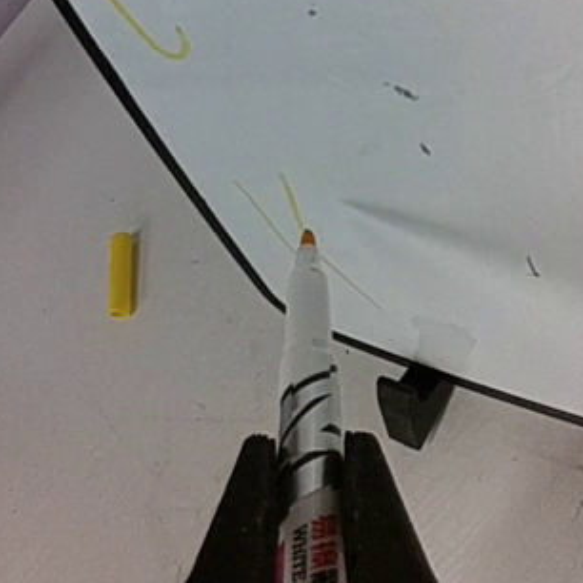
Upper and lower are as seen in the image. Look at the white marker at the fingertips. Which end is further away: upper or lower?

The upper end

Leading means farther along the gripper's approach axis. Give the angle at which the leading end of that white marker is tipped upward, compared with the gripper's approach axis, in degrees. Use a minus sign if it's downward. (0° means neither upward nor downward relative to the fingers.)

0

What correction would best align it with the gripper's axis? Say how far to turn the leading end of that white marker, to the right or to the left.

0 degrees

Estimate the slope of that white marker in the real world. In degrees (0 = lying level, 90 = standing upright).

26 degrees

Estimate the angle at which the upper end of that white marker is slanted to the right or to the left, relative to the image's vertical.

0 degrees

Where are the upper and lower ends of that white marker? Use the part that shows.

<309, 231> and <309, 582>

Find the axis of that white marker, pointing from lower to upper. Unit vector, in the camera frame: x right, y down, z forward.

[0.02, -0.65, 0.76]

